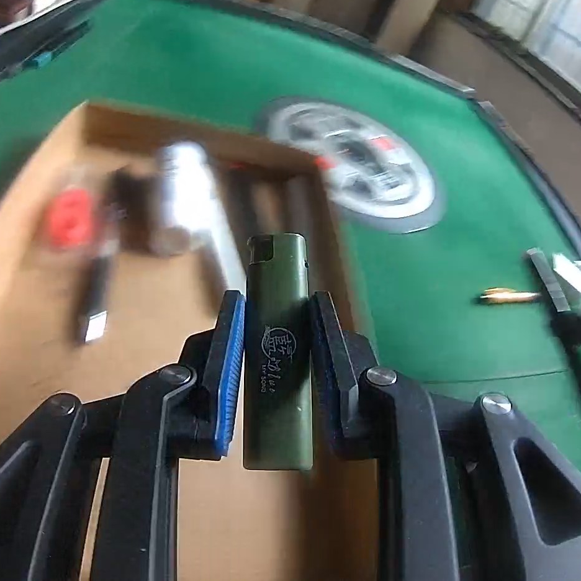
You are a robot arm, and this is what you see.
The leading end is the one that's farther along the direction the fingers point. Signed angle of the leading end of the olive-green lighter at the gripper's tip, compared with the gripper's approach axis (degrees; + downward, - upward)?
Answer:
-46
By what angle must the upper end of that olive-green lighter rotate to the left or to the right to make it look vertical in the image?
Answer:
turn it 1 degree to the left
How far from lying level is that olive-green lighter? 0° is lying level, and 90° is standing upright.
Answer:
18 degrees
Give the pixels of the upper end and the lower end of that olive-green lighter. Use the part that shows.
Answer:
(278, 233) and (274, 470)
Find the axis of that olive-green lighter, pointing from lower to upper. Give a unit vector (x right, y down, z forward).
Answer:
(0.00, -0.96, 0.28)
